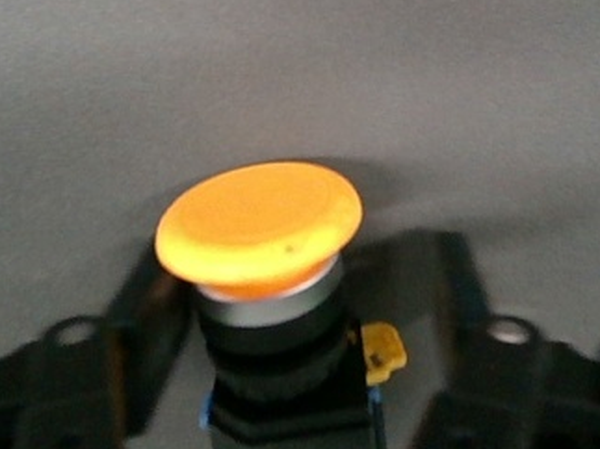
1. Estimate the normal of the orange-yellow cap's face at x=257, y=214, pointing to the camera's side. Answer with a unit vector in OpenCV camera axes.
x=-0.14, y=-0.78, z=-0.61
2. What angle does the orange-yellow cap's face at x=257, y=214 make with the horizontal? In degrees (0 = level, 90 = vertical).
78 deg
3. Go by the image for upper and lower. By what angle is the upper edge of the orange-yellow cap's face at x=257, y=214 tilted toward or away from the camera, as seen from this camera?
53 deg away from the camera
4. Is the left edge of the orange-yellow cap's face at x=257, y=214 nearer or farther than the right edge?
farther
